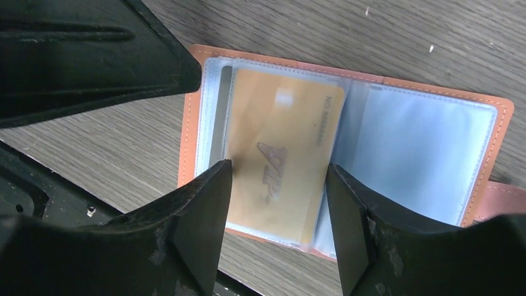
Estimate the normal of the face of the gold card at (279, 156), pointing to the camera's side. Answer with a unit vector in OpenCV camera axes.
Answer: (-0.34, 0.22, -0.92)
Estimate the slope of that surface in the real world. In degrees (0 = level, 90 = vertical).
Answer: 5°
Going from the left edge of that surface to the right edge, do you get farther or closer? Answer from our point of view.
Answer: closer
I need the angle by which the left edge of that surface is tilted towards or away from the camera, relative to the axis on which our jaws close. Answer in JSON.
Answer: {"direction": "away", "degrees": 16}
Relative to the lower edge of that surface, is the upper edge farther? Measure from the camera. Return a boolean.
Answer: false
